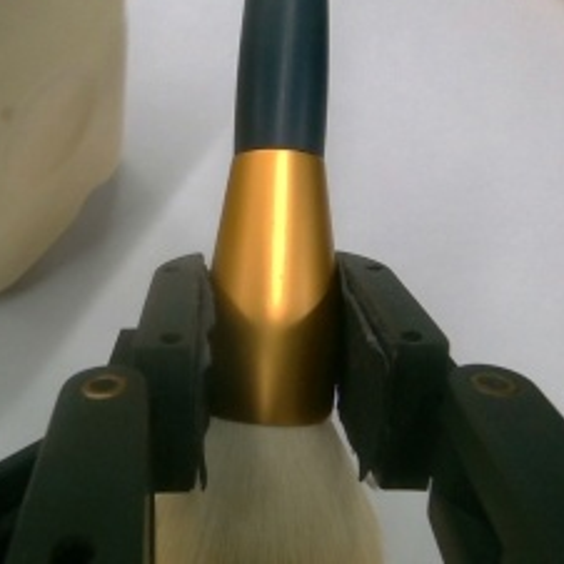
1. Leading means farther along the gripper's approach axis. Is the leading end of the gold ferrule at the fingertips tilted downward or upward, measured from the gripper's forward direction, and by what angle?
70° up.
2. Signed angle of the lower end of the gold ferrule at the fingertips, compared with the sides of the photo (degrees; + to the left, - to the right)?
-2
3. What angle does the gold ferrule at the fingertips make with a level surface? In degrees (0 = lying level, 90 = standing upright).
18°.
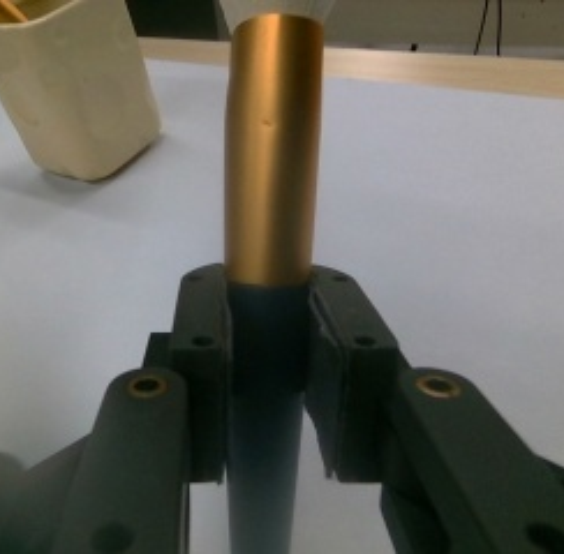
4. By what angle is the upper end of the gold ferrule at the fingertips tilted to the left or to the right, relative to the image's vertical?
2° right.
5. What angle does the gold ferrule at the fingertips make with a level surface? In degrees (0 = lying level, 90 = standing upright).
56°.
